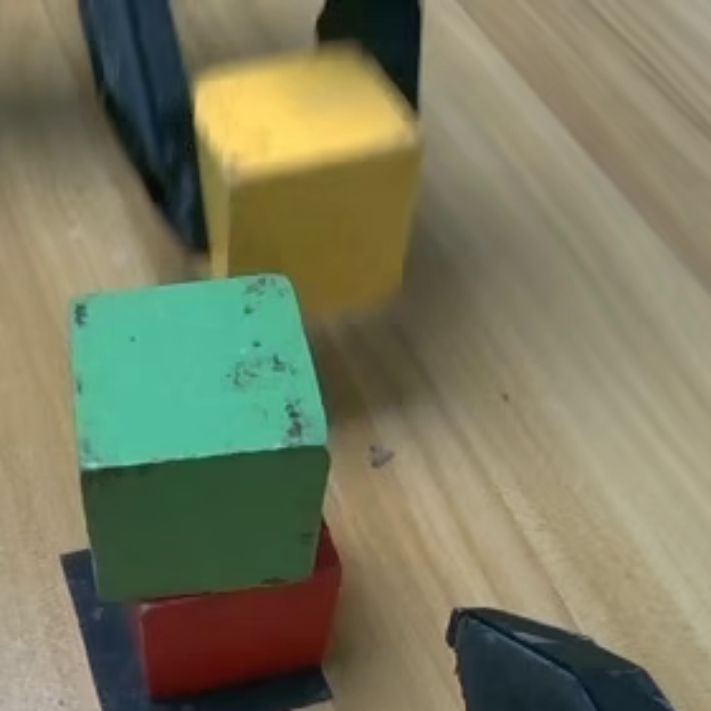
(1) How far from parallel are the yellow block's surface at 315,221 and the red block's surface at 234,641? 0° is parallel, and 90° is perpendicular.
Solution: 1°
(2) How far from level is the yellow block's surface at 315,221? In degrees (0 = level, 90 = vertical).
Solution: 88°
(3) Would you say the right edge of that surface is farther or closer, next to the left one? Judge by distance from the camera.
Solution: Farther
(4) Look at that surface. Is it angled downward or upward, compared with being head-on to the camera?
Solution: Downward
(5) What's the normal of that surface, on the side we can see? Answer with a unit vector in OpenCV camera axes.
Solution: x=0.30, y=0.66, z=-0.69
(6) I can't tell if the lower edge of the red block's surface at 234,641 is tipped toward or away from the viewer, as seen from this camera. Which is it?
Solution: Away from the viewer
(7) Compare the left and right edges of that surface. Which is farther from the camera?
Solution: The right edge
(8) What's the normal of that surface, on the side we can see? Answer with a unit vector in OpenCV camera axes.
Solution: x=0.31, y=0.65, z=-0.69
